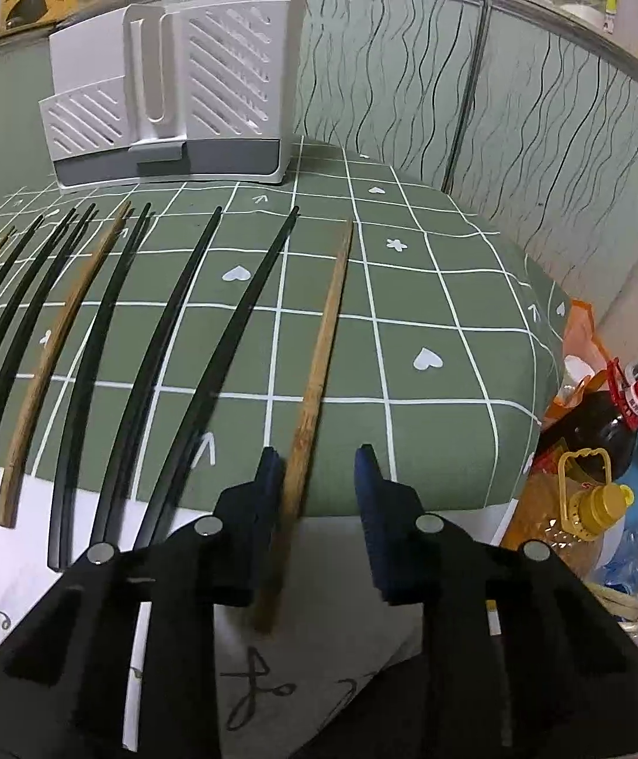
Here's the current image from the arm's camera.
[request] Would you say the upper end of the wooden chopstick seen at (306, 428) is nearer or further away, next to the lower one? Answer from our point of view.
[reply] further away
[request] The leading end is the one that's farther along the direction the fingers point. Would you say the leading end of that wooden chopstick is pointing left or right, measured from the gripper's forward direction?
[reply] right
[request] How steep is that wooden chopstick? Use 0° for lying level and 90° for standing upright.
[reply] 0°
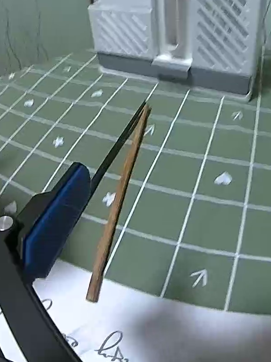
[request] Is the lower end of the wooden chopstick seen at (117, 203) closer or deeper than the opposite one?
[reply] closer
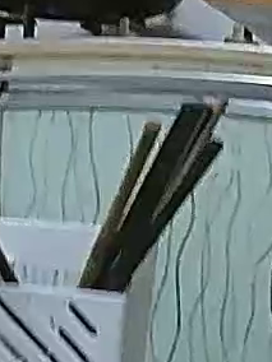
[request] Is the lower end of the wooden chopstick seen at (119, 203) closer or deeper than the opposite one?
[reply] deeper
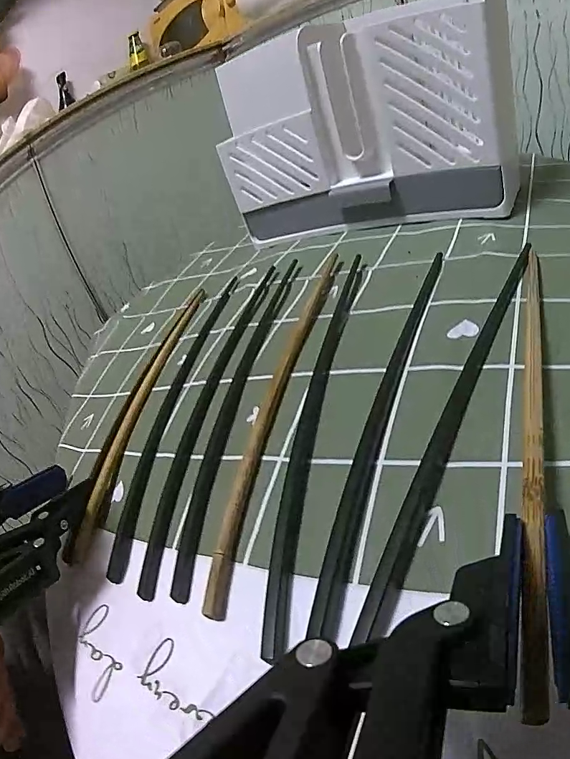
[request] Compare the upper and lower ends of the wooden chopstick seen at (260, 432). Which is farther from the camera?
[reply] the upper end
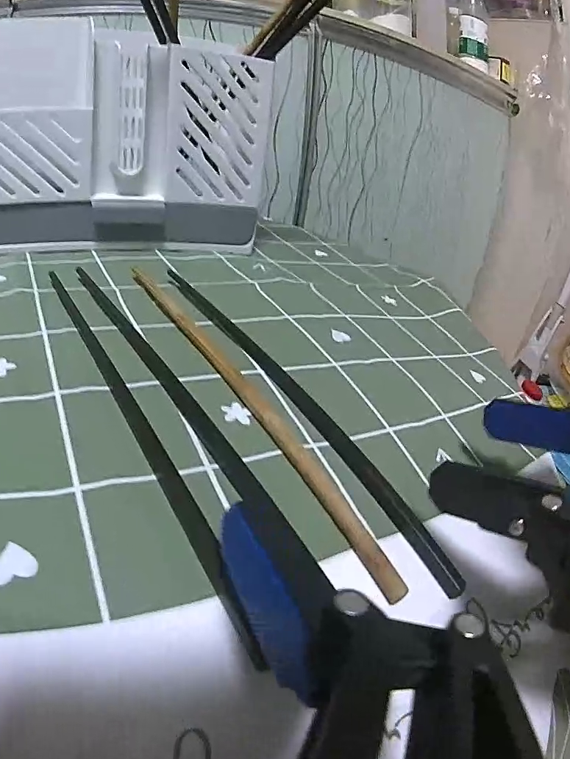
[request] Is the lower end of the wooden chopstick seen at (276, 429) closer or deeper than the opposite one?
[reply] closer
